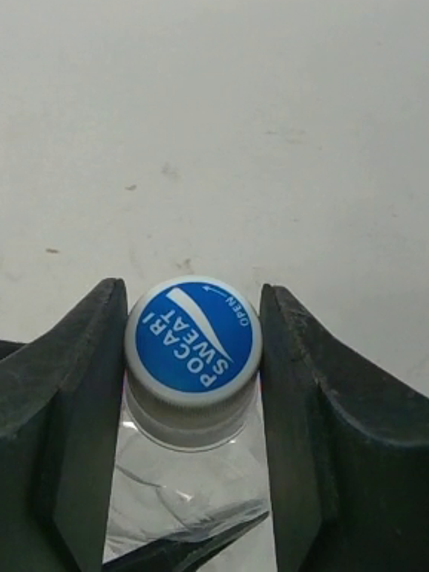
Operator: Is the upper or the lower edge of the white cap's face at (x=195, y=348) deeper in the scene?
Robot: Upper.
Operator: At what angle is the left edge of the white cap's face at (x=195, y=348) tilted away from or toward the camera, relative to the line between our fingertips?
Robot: 1° toward.
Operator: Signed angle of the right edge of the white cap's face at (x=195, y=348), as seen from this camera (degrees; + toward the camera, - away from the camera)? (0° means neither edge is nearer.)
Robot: 0
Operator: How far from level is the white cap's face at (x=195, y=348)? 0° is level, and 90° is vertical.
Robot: 9°.
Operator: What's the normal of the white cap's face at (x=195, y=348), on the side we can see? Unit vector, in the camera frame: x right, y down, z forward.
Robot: x=0.03, y=-0.35, z=-0.93
